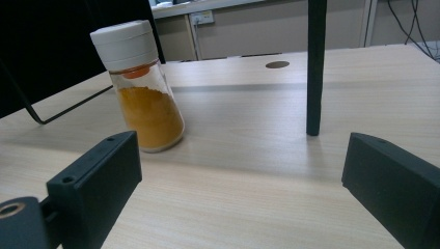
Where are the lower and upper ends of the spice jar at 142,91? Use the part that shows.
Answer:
166,148 and 116,25
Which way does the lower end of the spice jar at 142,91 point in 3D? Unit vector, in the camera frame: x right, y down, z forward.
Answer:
x=0.21, y=0.85, z=0.49
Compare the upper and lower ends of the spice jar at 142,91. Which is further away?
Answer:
lower
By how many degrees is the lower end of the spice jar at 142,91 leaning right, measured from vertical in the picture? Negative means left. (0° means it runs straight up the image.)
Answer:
22
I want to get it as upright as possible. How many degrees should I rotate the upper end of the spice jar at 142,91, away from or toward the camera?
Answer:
0 degrees
